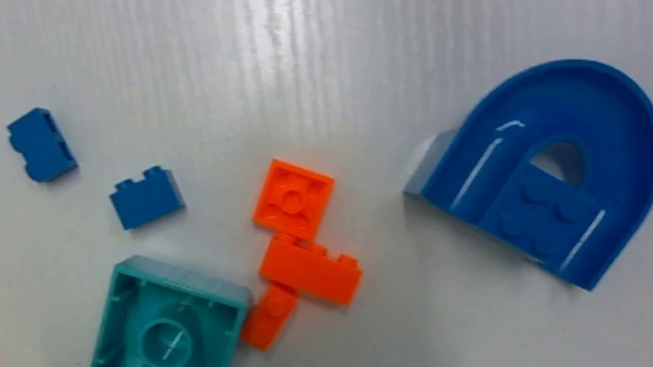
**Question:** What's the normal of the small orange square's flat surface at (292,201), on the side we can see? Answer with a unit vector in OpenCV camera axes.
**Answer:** [0.08, 0.07, -0.99]

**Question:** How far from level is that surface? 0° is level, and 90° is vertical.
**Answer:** 3 deg

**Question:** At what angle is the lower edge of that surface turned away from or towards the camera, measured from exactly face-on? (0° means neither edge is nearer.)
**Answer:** away from the camera by 6 deg

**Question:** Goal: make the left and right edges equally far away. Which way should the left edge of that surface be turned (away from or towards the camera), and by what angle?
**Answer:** turn it away from the camera by 1 deg

